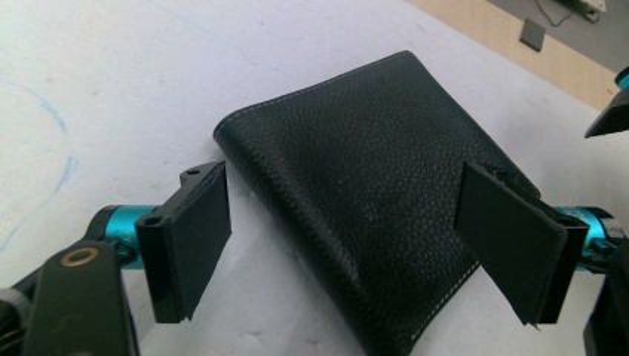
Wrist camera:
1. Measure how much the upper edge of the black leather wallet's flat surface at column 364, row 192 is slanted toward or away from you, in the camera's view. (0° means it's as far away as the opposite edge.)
Away by 27 degrees
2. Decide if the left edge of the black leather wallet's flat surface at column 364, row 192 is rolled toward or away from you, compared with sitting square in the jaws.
Toward
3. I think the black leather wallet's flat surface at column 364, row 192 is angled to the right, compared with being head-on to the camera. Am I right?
Yes
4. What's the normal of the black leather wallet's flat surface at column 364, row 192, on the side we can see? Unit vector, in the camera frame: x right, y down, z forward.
x=0.29, y=-0.45, z=-0.84
